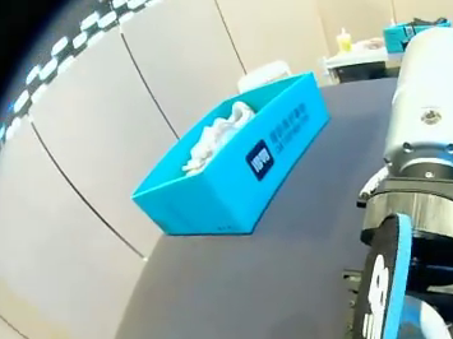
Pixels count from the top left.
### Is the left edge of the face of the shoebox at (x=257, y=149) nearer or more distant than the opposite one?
nearer

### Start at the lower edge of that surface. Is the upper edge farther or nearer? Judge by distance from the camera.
farther

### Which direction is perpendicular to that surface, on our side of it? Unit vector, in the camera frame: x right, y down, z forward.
x=0.65, y=-0.11, z=-0.76

